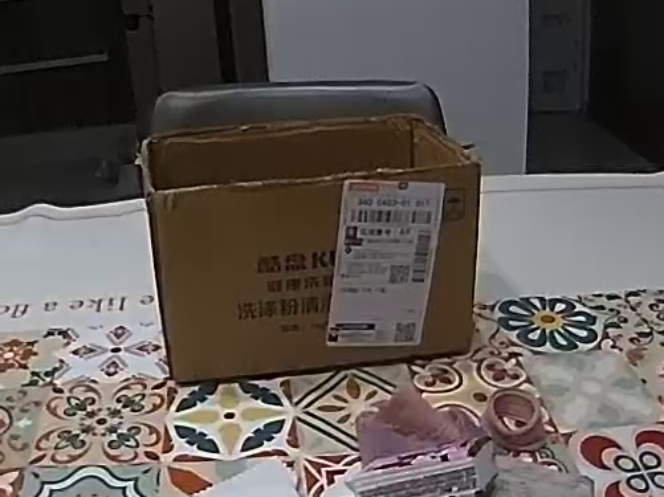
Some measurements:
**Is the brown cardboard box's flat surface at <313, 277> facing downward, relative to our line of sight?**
yes

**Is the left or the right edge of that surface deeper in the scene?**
right

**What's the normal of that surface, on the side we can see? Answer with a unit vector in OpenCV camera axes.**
x=0.22, y=0.40, z=-0.89

